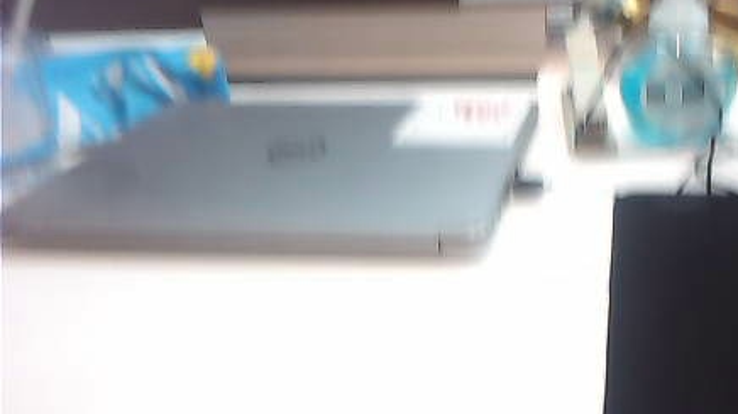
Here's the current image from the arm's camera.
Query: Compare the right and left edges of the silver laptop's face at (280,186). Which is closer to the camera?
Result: Right
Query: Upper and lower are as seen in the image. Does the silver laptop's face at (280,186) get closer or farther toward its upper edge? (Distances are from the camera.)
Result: Farther
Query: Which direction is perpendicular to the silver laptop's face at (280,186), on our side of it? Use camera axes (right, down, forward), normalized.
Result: x=-0.16, y=-0.88, z=-0.45
